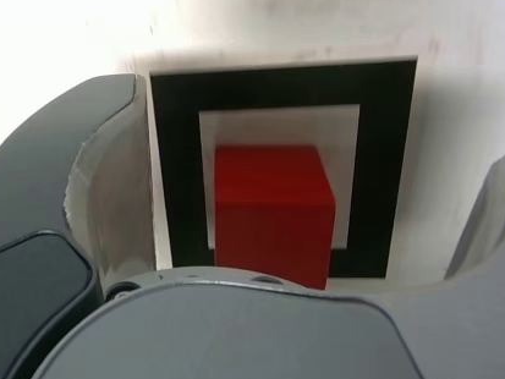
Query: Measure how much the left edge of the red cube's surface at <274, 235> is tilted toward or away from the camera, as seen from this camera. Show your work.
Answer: Normal (right, down, forward): (0.05, 0.54, -0.84)
Result: Toward by 6 deg.
